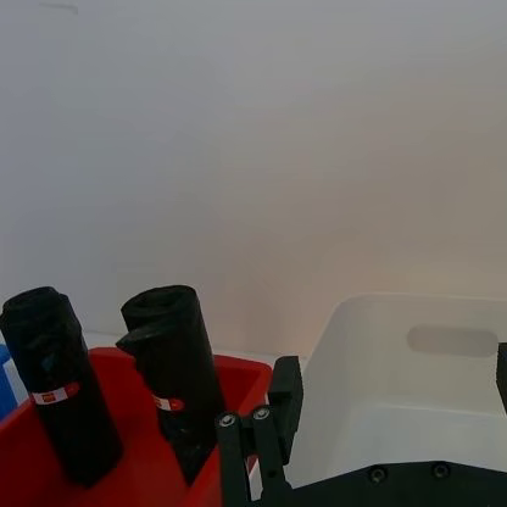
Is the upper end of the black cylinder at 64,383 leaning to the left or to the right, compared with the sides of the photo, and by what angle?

to the left by 21°

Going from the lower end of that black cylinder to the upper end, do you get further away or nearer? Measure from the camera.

nearer

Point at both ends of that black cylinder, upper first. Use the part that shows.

29,291 and 100,479

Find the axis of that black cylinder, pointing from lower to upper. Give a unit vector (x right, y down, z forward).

[-0.15, -0.89, -0.43]

